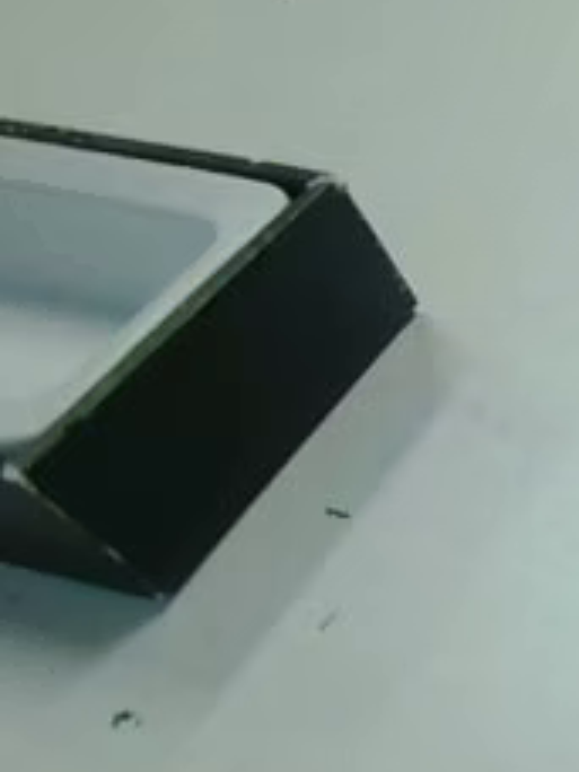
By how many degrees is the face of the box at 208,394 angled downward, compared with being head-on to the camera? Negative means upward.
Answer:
11
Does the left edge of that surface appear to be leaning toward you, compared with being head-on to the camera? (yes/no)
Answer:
Yes.
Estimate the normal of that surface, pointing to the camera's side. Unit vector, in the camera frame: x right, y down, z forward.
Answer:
(0.70, 0.14, -0.70)
